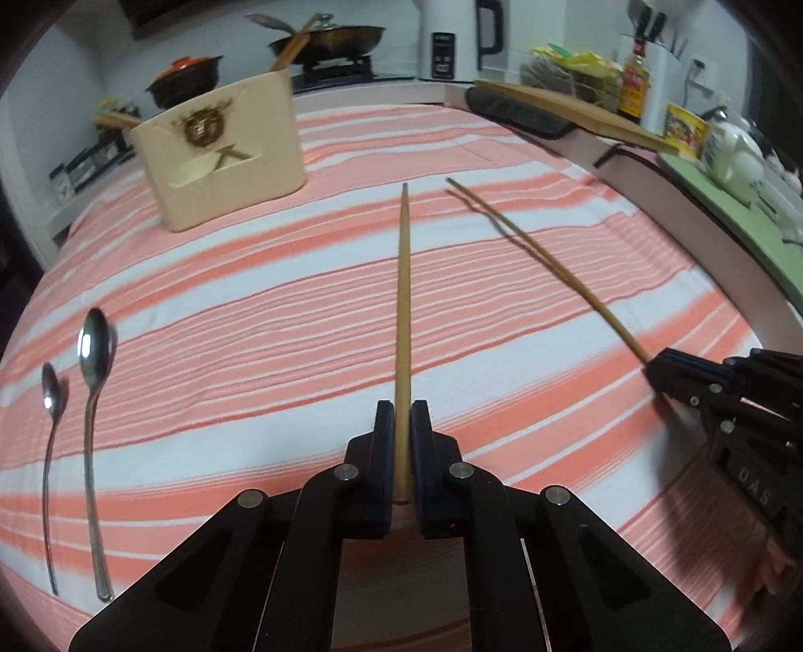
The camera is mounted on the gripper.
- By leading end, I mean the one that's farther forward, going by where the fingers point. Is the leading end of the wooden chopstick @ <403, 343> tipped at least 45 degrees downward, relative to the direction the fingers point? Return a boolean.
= false
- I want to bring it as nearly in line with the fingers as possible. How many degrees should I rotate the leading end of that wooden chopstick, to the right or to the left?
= turn it 2 degrees left
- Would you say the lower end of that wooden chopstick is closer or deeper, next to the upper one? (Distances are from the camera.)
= closer
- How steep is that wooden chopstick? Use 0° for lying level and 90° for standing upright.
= 1 degree
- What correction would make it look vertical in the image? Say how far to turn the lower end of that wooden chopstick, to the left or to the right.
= turn it 1 degree right
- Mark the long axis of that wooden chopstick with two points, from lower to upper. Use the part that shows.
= <401, 503> and <404, 183>
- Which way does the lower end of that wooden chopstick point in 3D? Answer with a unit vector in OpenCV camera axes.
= [-0.01, 0.76, -0.64]
